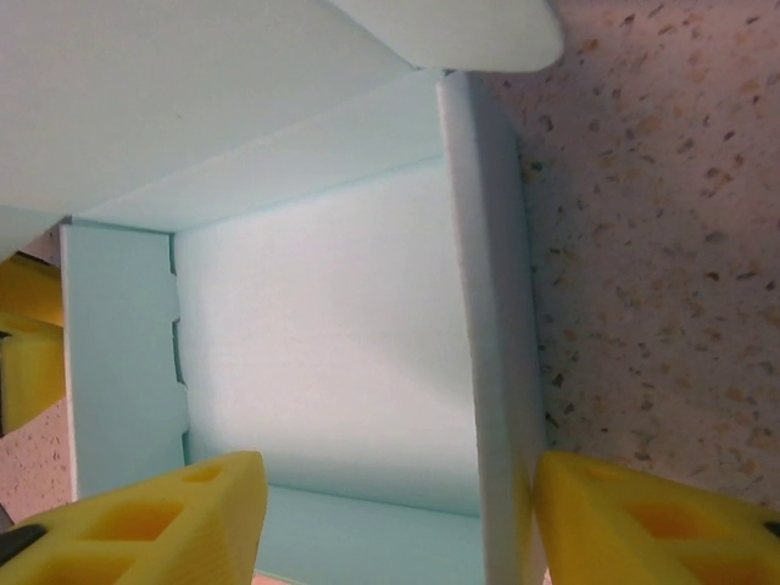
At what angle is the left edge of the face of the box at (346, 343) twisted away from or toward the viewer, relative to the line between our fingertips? Away from the viewer by 31 degrees.
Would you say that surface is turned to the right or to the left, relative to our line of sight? To the left.
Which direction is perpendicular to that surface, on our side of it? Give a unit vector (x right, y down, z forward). (-0.52, 0.04, -0.85)
